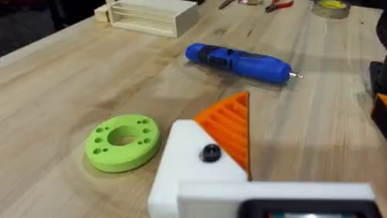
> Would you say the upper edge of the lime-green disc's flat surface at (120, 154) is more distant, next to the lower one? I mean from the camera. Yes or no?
yes
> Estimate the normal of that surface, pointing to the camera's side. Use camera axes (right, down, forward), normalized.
x=-0.07, y=-0.77, z=-0.63
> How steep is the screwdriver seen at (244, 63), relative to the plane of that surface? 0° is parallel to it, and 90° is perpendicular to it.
2 degrees
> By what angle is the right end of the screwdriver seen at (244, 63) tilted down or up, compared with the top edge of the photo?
down by 14 degrees
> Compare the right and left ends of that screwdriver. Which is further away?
the left end
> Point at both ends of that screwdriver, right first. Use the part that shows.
(302, 78) and (186, 49)
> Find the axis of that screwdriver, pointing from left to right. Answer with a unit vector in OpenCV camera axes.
x=0.83, y=0.29, z=-0.48
